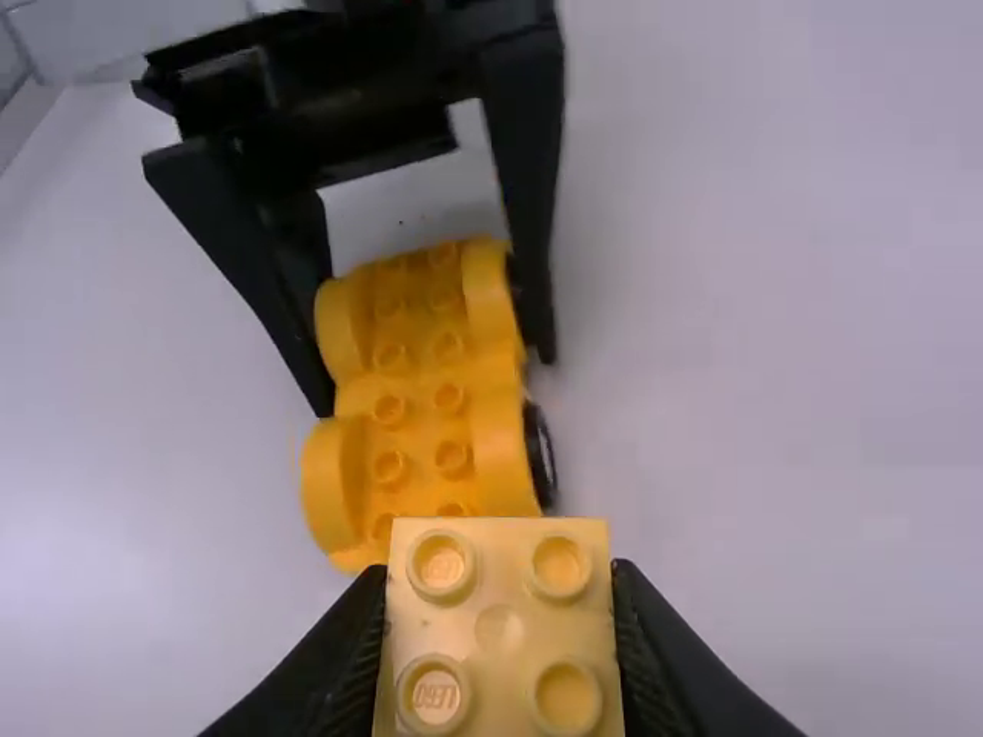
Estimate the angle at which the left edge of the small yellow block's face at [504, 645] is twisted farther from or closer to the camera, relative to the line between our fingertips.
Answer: Closer by 1 degree.
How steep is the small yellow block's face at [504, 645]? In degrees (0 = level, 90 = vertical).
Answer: 12 degrees.
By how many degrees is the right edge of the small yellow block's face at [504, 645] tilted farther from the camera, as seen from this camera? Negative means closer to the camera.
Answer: 1
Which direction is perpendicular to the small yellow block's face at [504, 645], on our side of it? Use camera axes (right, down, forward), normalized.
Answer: [0.01, -0.52, -0.85]
